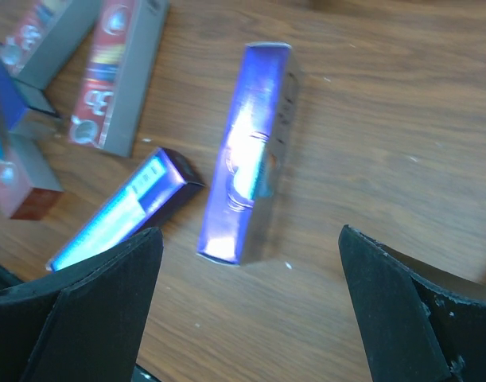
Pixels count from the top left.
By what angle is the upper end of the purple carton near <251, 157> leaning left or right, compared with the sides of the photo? 14° right
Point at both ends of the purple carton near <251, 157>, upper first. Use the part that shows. <279, 41> and <225, 264>
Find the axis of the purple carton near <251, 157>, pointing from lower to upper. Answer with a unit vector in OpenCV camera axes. x=0.24, y=-0.97, z=0.03
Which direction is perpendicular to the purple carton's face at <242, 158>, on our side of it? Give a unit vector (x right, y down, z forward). x=-0.39, y=-0.13, z=-0.91
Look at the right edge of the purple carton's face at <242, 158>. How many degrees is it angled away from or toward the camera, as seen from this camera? 23° toward
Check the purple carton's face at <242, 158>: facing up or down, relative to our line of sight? Up
